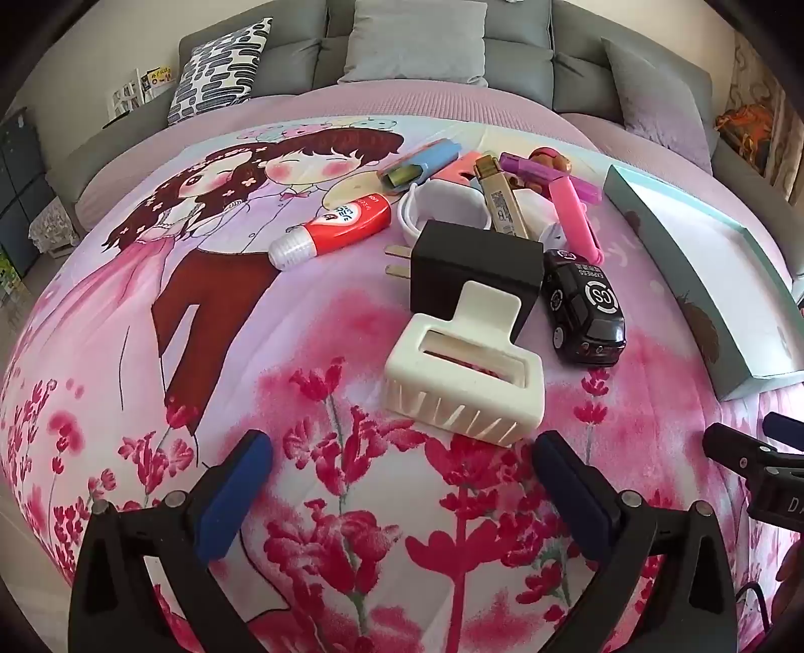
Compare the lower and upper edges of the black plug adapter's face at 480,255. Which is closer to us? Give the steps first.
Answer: Normal (right, down, forward): [-0.08, -0.52, -0.85]
Result: The lower edge
